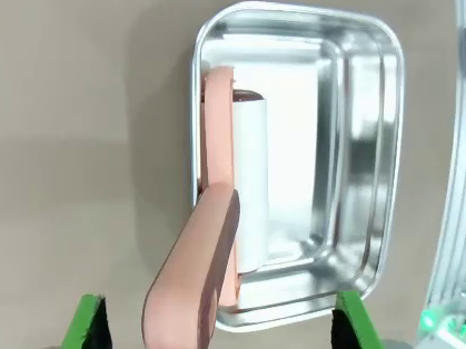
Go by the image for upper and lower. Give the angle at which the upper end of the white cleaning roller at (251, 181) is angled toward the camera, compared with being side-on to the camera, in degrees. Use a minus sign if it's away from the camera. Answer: 17
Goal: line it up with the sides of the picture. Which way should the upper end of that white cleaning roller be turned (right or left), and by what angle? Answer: Turn it right by 2°.
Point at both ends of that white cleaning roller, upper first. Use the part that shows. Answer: (247, 90) and (254, 272)
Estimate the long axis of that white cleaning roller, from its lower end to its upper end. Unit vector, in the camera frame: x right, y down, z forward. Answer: [-0.05, -0.97, -0.26]
